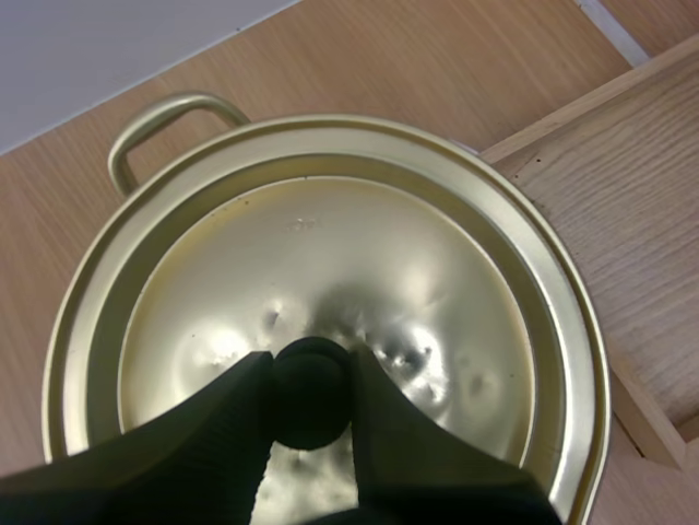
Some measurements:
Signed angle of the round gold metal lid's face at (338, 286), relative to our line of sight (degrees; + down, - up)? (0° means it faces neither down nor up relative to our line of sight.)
-2
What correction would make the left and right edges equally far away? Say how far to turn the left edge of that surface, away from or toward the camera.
Turn it toward the camera by 5 degrees.
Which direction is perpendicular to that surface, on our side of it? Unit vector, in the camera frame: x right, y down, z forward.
x=-0.06, y=-0.08, z=-0.99
